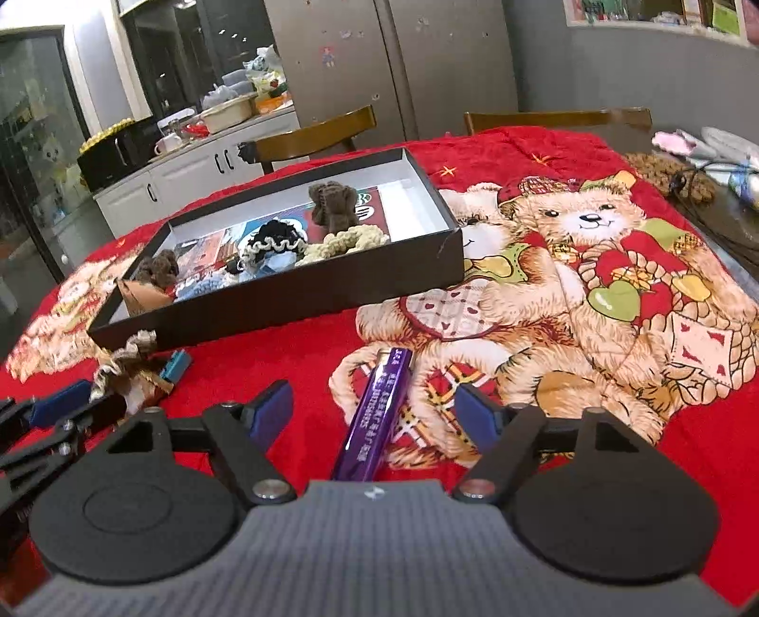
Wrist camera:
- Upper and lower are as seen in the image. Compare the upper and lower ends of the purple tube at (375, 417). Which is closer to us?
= Lower.
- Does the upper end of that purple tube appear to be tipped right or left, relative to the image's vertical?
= Right.
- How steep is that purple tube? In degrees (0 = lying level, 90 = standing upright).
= 0 degrees.
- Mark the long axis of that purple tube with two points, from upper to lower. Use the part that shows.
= (400, 346) and (349, 486)
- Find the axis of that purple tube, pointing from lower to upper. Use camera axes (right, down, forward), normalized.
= x=0.29, y=-0.67, z=0.68
